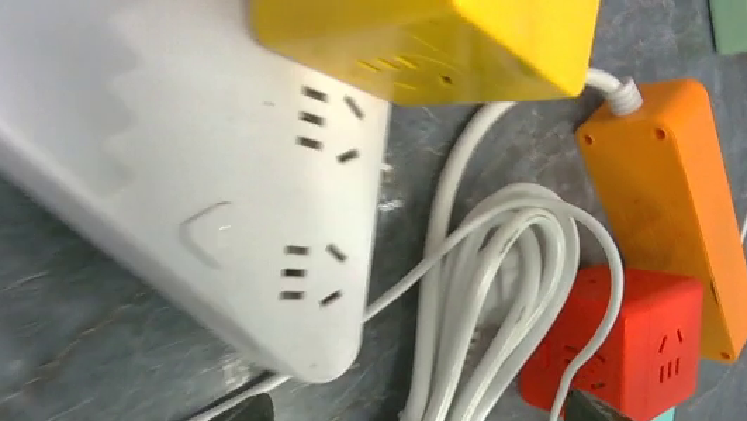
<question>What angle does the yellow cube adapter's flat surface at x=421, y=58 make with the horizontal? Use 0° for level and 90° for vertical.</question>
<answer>90 degrees</answer>
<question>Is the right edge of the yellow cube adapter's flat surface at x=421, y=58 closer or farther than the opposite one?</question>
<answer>Closer</answer>
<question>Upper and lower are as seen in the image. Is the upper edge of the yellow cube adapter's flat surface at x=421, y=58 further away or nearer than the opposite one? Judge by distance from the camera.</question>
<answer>Nearer</answer>
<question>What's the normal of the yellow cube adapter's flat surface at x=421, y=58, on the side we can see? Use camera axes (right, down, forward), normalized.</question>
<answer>x=-0.16, y=0.98, z=-0.07</answer>
